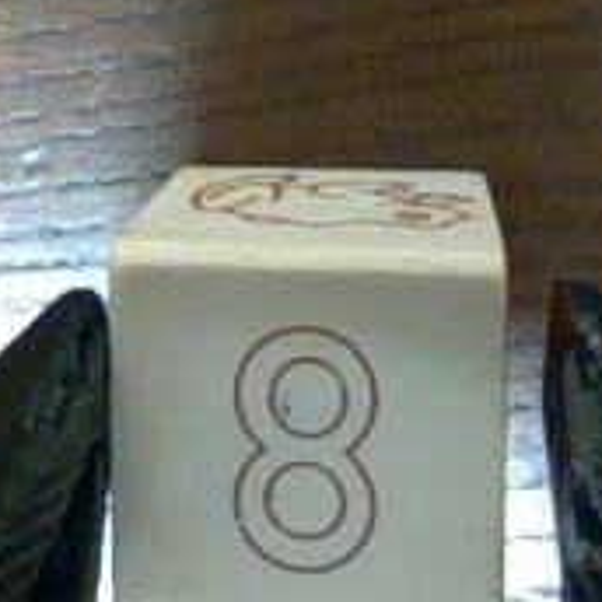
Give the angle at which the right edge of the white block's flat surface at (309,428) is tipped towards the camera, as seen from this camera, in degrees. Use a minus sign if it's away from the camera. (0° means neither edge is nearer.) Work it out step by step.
Normal (right, down, forward): (-0.04, 0.30, -0.95)
Result: 2

